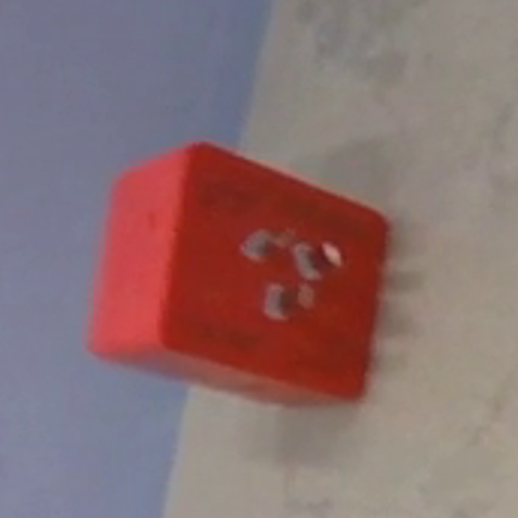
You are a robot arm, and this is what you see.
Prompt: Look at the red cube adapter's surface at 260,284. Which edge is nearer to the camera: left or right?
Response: left

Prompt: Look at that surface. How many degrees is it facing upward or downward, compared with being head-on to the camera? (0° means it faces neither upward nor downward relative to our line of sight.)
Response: up by 5°

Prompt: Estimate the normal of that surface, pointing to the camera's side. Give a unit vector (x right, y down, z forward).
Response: (0.38, -0.09, -0.92)

